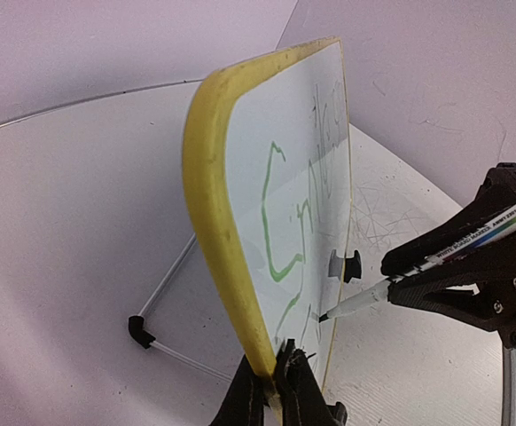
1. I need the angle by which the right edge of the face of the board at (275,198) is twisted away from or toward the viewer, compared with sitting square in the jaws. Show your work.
Normal (right, down, forward): x=0.93, y=0.01, z=-0.37
Line between the fingertips: x=1.00, y=0.00, z=-0.07
Result: away by 72°
